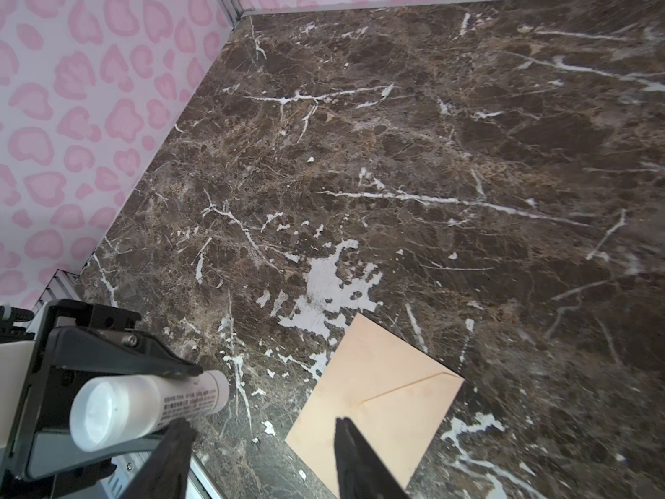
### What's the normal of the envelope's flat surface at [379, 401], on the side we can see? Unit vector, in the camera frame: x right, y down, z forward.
[-0.23, -0.34, -0.91]

